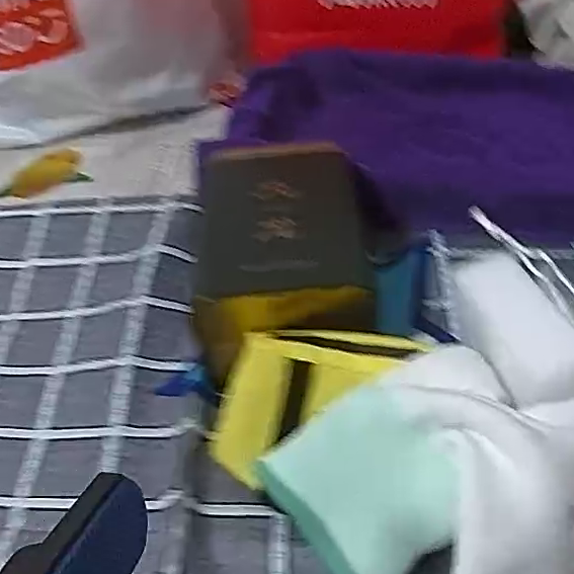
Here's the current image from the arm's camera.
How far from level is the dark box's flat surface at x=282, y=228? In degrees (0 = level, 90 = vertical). 1°
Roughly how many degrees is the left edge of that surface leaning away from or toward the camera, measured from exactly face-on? 8° away from the camera
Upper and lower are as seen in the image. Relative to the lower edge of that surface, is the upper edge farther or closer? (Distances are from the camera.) farther
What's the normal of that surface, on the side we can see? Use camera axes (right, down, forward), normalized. [-0.09, -0.73, -0.68]
